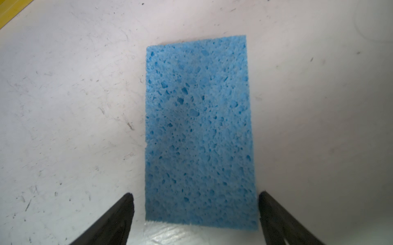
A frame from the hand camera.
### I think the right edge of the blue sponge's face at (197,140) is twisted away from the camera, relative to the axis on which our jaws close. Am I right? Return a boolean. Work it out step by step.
Normal (right, down, forward): [-0.13, -0.08, -0.99]
Line between the fingertips: [1.00, 0.00, 0.01]
Result: false

